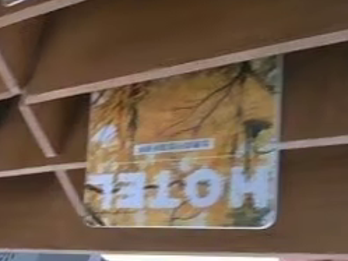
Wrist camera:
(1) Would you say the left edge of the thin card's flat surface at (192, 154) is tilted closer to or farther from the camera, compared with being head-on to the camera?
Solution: farther from the camera
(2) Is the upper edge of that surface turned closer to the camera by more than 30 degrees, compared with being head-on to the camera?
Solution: no
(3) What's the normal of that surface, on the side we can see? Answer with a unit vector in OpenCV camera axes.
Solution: (-0.43, -0.26, -0.86)
